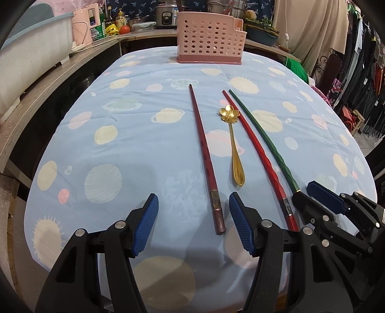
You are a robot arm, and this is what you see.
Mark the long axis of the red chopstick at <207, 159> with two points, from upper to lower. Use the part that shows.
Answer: <190, 84> and <221, 234>
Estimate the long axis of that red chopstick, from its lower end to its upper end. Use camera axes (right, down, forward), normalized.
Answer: [-0.12, -0.81, 0.58]
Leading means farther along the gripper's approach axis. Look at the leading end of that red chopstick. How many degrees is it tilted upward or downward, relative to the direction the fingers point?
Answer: 39 deg upward
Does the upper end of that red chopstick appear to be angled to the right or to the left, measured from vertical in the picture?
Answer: To the left
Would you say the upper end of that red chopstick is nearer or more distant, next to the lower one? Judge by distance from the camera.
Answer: More distant
